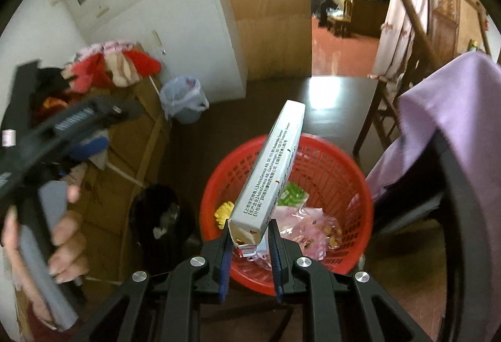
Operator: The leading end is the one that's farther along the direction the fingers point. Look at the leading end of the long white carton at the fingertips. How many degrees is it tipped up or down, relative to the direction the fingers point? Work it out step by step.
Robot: Ends: upper 298,102; lower 235,252
Axis, lower to upper (right, down, forward): (0.37, -0.75, 0.54)
Fingers: (0.01, -0.22, 0.97)
Result: up by 41 degrees
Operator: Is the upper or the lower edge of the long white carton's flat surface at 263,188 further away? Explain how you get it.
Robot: Normal (right, down, forward): (0.04, -0.61, -0.79)
Result: the upper edge
